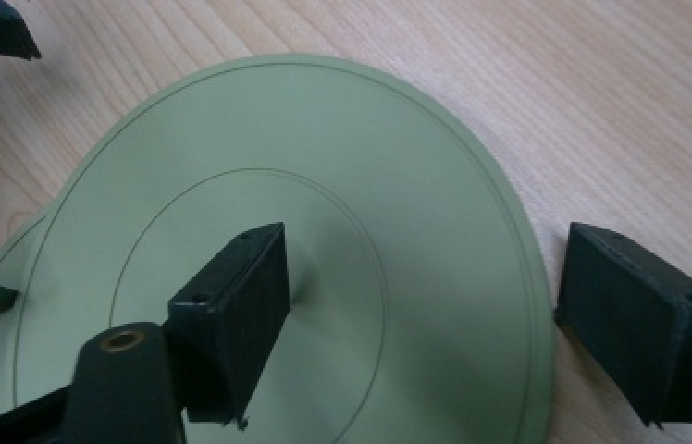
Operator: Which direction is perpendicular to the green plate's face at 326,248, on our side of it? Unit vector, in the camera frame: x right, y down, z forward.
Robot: x=-0.29, y=-0.18, z=-0.94
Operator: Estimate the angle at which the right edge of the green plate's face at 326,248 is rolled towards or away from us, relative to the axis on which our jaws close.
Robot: Towards us by 11 deg.
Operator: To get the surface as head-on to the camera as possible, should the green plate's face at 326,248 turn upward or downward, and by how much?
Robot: Turn it downward by 7 deg.
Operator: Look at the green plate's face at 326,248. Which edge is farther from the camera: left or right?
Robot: The left edge.
